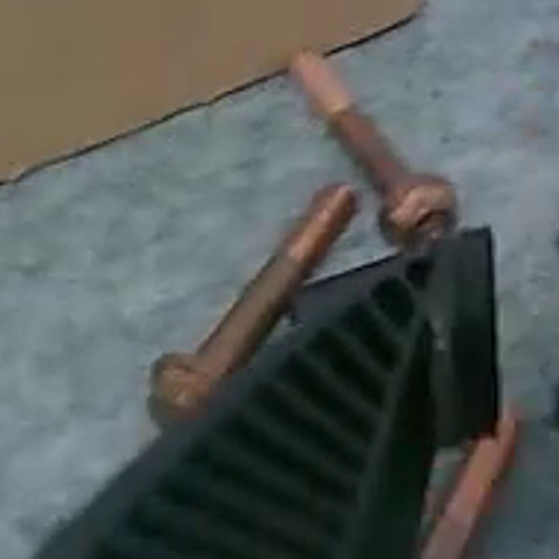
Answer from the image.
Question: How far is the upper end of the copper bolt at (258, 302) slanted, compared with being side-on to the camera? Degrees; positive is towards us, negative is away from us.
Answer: -29

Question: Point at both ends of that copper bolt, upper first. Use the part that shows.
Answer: (352, 190) and (157, 422)

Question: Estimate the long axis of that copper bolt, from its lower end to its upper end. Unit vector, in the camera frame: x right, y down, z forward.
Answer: x=0.55, y=-0.67, z=0.50

